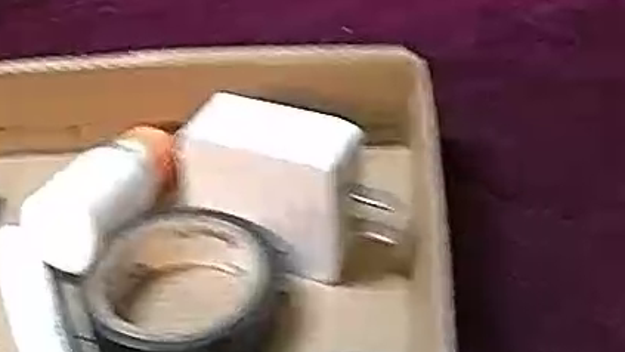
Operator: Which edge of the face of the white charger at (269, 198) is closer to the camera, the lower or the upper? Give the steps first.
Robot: Normal (right, down, forward): (-0.41, 0.48, -0.78)
Result: Upper.
